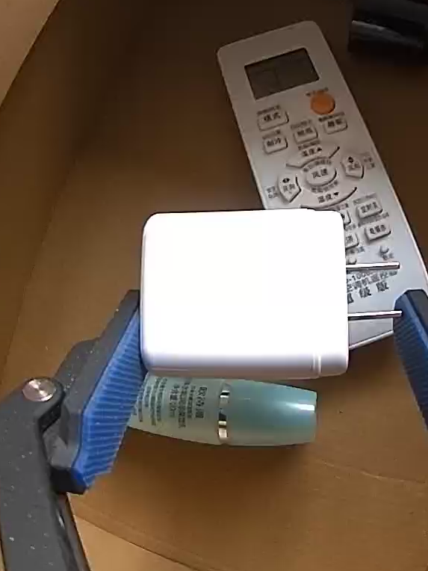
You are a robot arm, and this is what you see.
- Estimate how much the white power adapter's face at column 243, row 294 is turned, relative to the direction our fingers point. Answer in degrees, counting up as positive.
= 36
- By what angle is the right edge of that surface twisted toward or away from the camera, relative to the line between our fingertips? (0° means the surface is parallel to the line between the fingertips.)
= 1 degree toward the camera
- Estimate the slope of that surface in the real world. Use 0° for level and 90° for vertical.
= 7 degrees
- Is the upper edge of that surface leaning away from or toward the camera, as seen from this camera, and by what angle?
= 7 degrees away from the camera
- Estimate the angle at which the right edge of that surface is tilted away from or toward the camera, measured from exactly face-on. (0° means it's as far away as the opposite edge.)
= 5 degrees toward the camera
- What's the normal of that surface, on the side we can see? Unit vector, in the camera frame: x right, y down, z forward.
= (-0.15, -0.14, -0.98)
